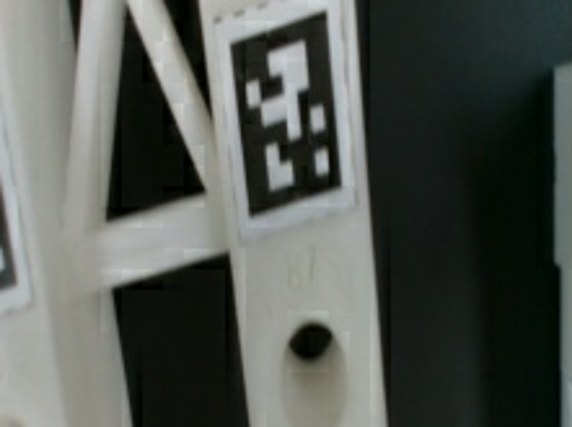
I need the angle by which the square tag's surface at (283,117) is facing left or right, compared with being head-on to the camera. Left by 1 degree.
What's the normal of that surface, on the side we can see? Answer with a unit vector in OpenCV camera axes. (-0.01, 0.10, -0.99)
